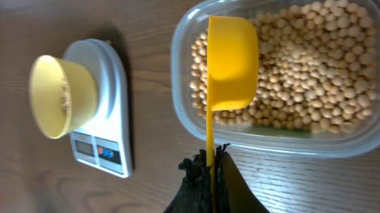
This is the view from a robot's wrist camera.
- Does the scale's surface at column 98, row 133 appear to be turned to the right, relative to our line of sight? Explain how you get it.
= Normal (right, down, forward): (-0.58, 0.25, -0.78)
Result: No
